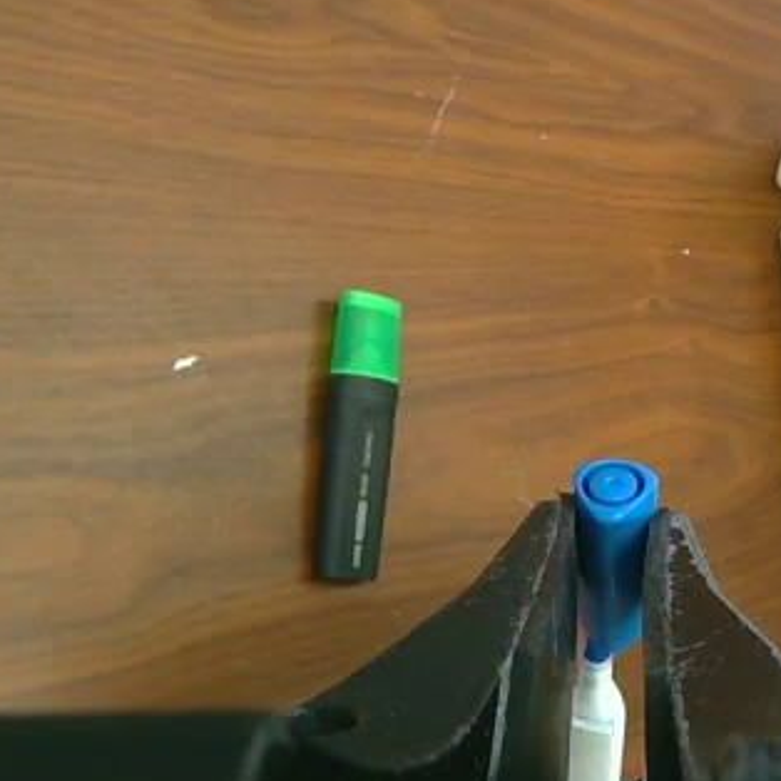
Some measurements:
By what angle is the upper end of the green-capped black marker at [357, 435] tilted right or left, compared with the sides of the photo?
5° right.
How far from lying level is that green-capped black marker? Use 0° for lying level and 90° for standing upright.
3°.
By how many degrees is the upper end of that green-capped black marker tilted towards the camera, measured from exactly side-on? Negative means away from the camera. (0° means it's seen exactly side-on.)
-7
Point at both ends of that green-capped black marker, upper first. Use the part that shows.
[369, 292] and [346, 581]
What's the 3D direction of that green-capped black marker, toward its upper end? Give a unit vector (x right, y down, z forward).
(0.07, -0.98, 0.17)
